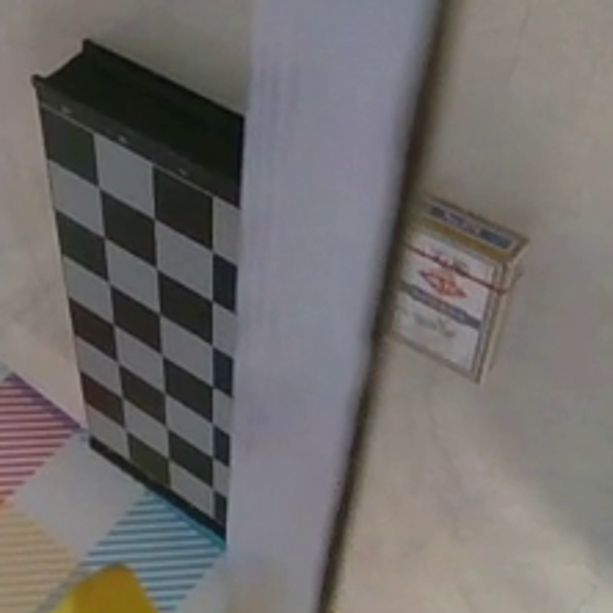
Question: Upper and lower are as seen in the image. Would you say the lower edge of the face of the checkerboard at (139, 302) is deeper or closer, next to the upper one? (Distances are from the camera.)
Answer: deeper

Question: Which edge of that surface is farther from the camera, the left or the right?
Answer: the left edge

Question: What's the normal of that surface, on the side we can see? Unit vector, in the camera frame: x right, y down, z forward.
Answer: x=-0.56, y=0.60, z=-0.56

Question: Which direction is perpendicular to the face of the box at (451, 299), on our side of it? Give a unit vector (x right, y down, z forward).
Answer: x=-0.56, y=0.60, z=-0.56

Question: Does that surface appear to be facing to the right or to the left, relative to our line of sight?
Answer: to the left

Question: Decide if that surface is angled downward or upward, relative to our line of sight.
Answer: downward

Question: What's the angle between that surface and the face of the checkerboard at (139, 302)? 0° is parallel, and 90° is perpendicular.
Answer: 0°

